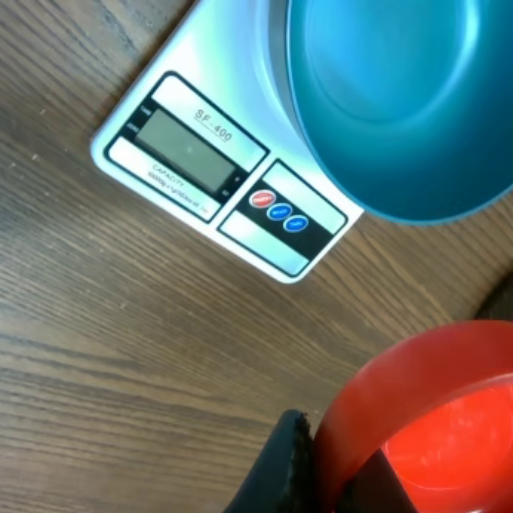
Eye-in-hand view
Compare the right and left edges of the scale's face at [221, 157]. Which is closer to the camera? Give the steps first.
Normal (right, down, forward): x=0.26, y=0.49, z=-0.83
Result: left
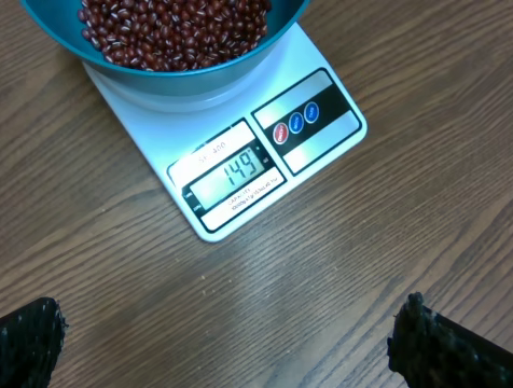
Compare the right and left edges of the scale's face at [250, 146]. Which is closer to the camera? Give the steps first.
Normal (right, down, forward): x=0.18, y=-0.07, z=-0.98
Result: left
